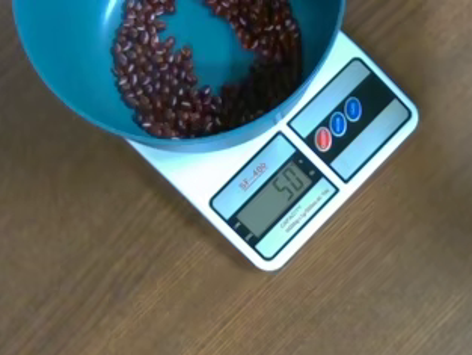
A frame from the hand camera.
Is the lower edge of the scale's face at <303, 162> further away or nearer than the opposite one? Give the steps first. Normal (right, down, forward): x=-0.03, y=-0.21, z=-0.98
Result: Nearer.
